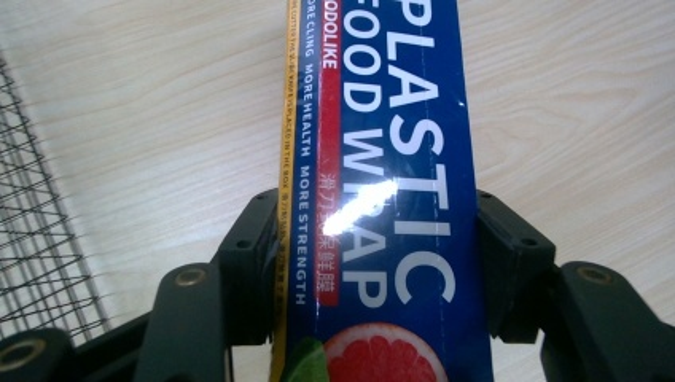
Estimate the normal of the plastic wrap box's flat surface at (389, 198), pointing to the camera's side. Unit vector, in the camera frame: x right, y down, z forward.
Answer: (0.14, -0.29, -0.95)
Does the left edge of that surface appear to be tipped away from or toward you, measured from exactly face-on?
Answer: toward
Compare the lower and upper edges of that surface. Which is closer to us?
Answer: lower
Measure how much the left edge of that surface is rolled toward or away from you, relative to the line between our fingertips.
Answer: toward by 8°
